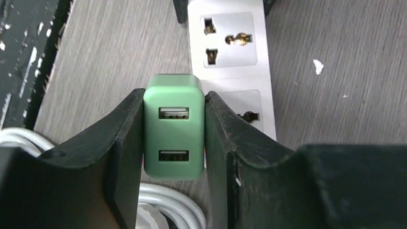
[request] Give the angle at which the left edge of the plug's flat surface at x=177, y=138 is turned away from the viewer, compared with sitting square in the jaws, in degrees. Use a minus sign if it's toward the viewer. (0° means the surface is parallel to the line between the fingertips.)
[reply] -2
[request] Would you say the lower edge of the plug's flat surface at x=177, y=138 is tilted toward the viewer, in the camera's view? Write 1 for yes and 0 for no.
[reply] 0
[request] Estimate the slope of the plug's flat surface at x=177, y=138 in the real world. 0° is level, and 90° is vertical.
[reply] 9°
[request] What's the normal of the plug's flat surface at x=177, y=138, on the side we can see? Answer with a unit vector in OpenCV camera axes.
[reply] [0.11, 0.15, -0.98]
